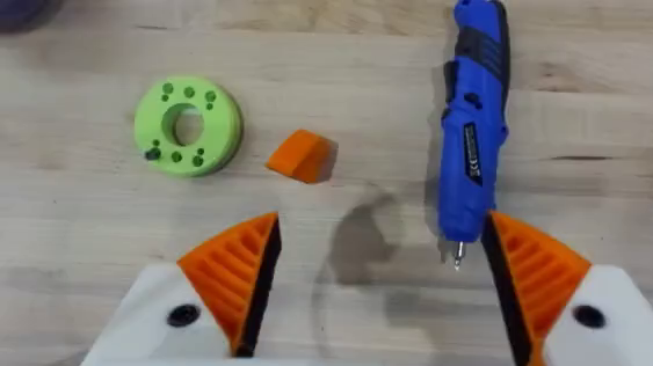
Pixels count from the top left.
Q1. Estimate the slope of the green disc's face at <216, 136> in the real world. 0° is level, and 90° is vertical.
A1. 0 degrees

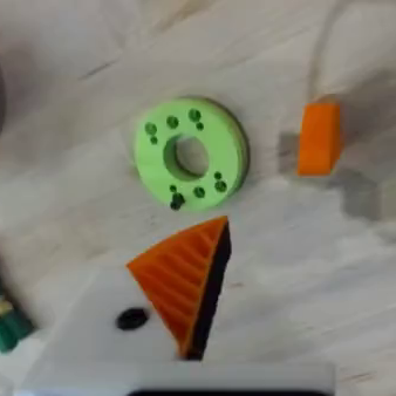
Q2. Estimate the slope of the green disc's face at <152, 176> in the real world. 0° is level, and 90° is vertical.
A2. 0 degrees

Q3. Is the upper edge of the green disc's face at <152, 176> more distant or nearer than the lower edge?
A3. nearer

